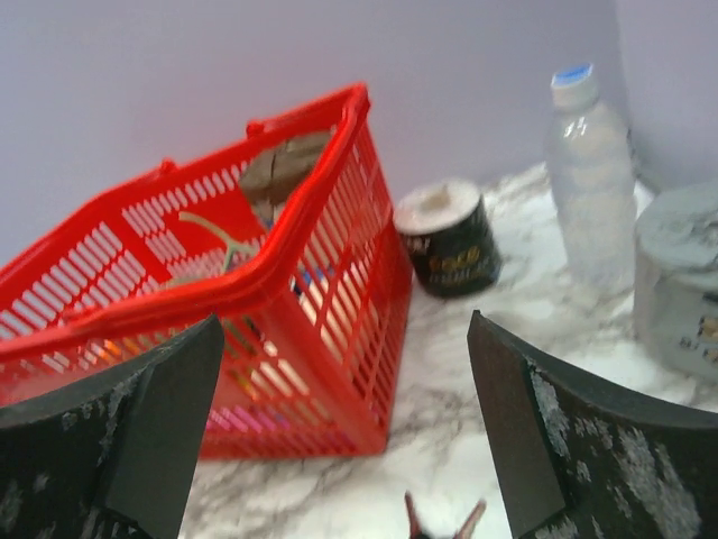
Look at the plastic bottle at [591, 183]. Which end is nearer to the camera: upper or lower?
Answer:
upper
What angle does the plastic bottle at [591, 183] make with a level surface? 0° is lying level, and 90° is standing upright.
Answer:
87°
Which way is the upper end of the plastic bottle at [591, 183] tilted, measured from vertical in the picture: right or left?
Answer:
left
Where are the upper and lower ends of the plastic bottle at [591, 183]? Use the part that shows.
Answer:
[573, 68] and [608, 293]
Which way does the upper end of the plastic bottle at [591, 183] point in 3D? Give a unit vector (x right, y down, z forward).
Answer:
(-0.40, -0.77, -0.49)
